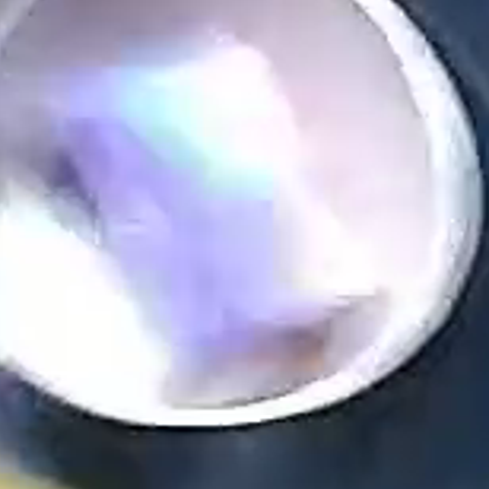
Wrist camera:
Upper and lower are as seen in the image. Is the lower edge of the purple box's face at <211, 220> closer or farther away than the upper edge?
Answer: closer
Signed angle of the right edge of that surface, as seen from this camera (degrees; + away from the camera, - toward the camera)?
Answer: 4
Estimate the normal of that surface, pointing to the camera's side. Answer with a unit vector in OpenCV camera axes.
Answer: [0.08, -0.26, -0.96]
